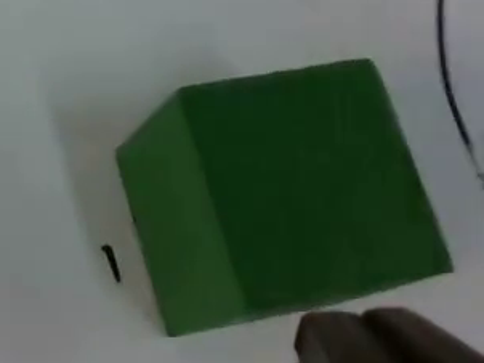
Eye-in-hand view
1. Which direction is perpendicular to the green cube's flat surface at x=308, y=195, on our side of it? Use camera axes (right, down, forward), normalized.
x=0.36, y=-0.26, z=-0.90
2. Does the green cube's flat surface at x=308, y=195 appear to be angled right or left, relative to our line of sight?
Right.
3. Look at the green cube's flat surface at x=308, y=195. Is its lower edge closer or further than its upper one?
Closer.
